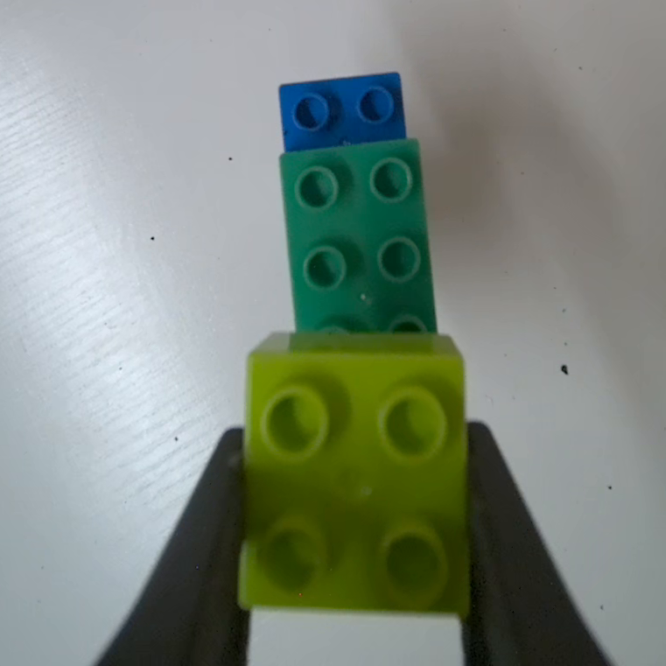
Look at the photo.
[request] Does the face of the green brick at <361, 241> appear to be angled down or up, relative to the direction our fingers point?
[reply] up
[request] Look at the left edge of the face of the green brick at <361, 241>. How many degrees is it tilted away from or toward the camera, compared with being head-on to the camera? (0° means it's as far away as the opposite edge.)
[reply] 0 deg
